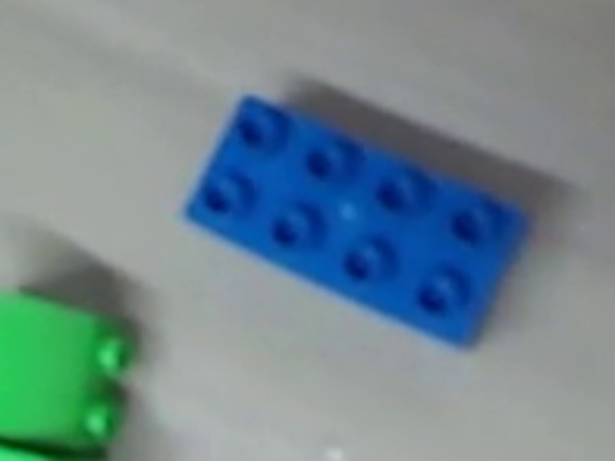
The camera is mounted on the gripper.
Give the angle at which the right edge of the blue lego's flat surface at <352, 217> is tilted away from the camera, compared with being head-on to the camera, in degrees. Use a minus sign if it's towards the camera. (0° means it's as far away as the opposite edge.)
-12
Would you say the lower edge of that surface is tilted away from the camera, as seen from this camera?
no
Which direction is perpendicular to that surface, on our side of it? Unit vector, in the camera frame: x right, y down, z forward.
[-0.24, -0.18, -0.95]
